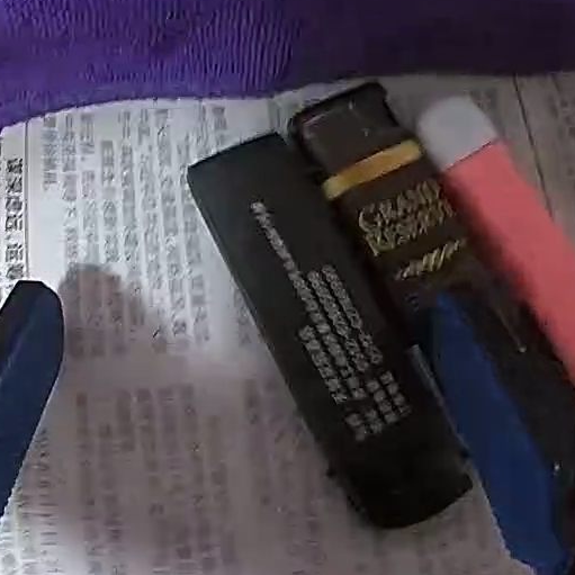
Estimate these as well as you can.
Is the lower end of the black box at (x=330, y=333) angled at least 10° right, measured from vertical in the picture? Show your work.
Ends: lower (x=426, y=521); upper (x=234, y=143)
Result: Yes
